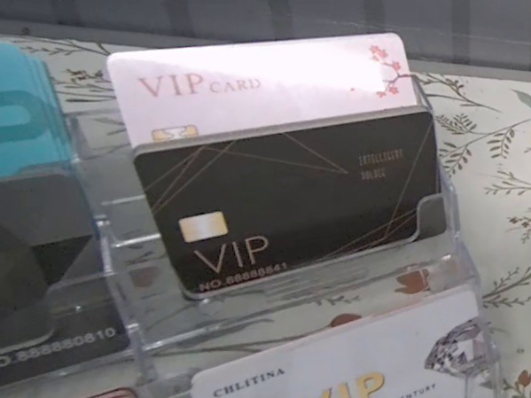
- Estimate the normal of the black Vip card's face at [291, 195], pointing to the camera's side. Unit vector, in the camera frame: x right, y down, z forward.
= [0.11, 0.41, -0.91]
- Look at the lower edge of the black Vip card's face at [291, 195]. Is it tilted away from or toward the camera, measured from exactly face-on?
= Away from the camera.
